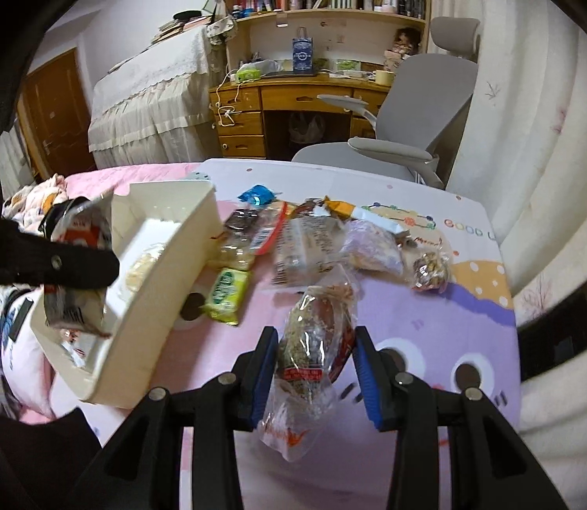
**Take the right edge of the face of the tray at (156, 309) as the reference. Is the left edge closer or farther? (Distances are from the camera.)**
Closer.

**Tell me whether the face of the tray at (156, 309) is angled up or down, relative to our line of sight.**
Down.

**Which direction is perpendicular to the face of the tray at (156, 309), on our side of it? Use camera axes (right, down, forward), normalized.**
(0.96, 0.21, -0.19)

